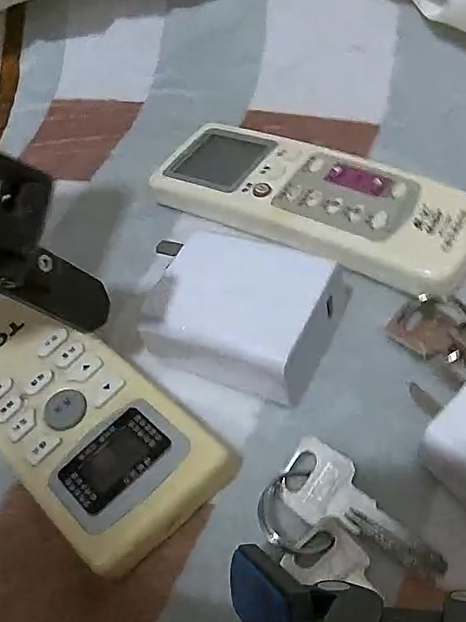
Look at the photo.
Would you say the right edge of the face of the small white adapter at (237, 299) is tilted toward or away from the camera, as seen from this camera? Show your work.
Normal (right, down, forward): [-0.21, -0.59, -0.78]
Result: Toward the camera
